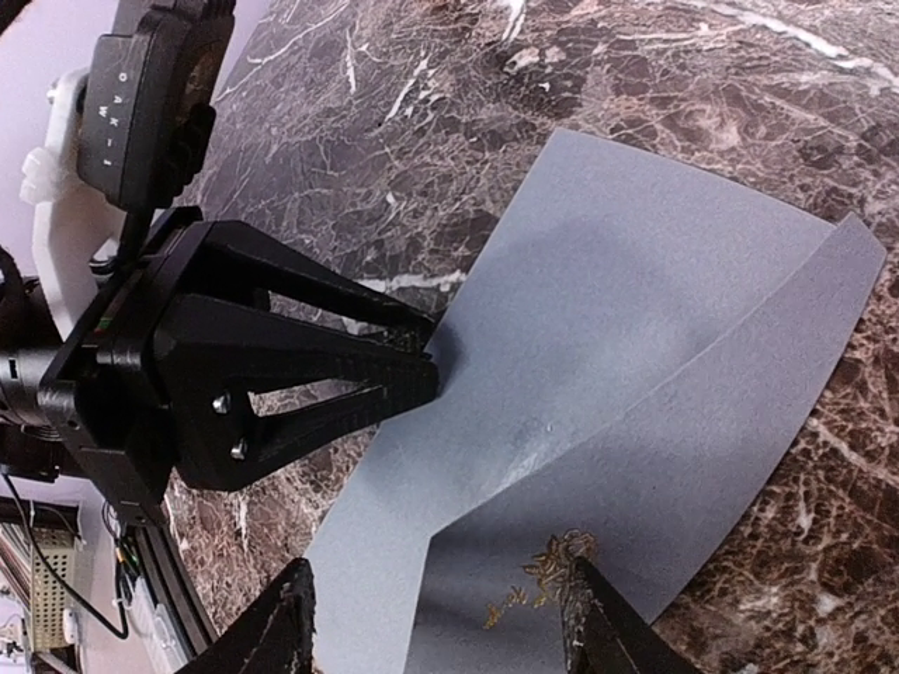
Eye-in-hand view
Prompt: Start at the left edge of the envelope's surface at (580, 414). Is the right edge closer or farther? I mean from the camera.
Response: closer

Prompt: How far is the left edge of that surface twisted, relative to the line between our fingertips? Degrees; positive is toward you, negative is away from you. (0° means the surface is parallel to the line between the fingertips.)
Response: -40

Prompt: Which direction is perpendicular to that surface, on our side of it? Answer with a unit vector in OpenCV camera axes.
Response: x=-0.63, y=-0.25, z=-0.73

